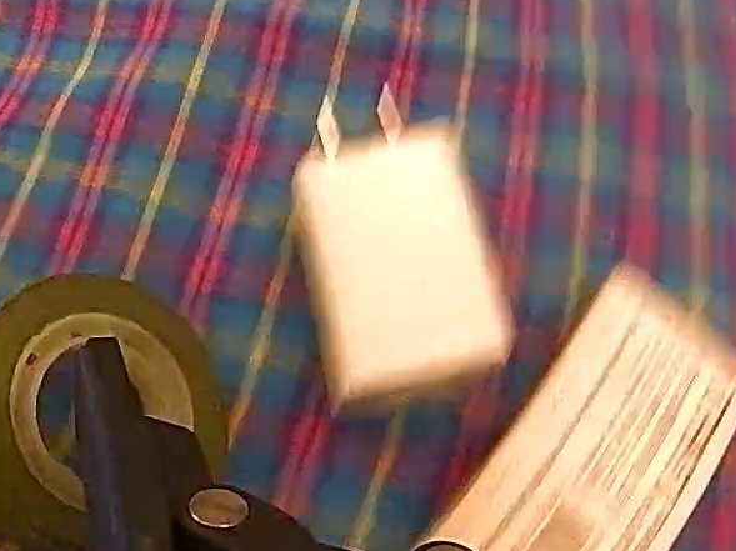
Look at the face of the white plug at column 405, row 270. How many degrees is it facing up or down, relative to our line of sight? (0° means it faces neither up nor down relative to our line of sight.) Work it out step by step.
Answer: Normal (right, down, forward): (0.03, -0.35, -0.94)
Result: up by 21 deg
